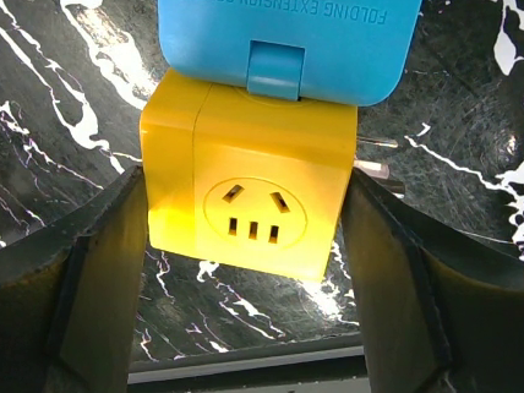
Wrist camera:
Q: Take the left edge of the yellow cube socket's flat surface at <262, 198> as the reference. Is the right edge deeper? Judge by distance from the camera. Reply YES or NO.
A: NO
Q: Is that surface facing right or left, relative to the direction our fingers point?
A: left
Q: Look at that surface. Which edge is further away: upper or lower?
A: the lower edge
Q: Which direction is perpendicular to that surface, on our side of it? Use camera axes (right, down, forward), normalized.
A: x=-0.17, y=0.67, z=-0.72
